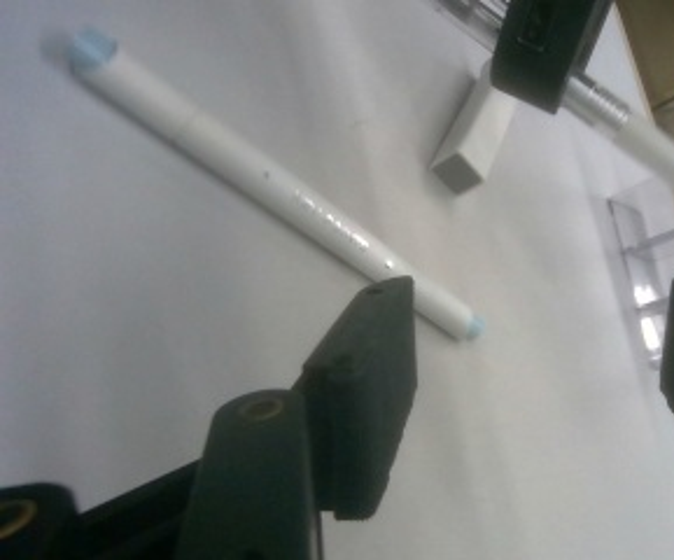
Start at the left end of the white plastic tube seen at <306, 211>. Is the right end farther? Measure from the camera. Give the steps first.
Ends: right <479, 334>; left <70, 44>
Axis, left to right (right, down, forward): (0.78, 0.53, 0.33)
Result: yes
